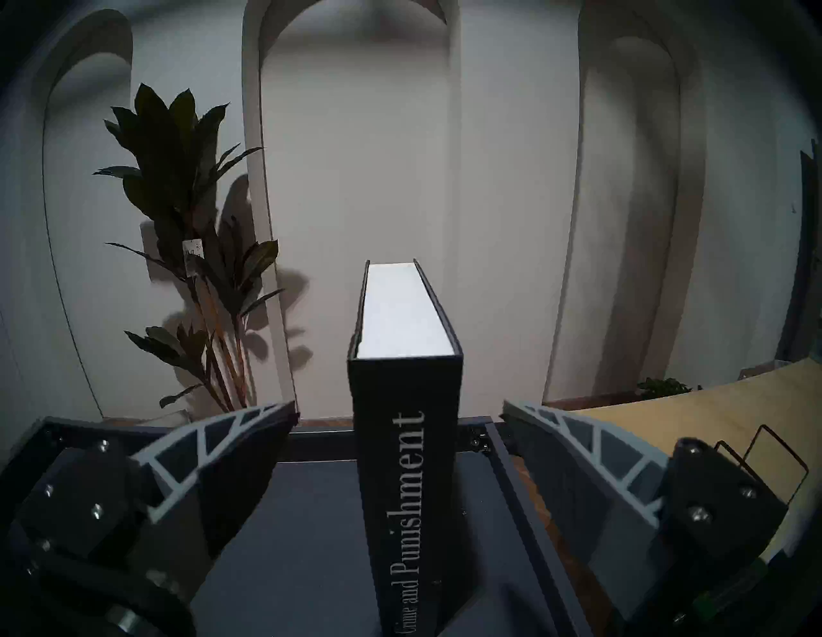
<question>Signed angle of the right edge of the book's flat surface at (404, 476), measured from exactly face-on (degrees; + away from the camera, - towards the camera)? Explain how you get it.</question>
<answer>Normal (right, down, forward): x=0.06, y=0.38, z=-0.92
Result: 4</answer>
